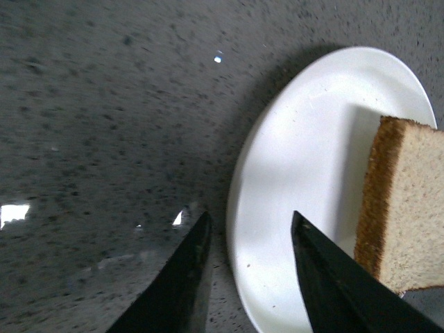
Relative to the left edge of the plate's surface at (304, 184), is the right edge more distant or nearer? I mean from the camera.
more distant
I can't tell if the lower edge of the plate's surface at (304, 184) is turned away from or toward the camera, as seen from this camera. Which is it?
away
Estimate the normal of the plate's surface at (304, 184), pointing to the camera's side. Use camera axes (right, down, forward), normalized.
x=0.49, y=0.08, z=-0.86
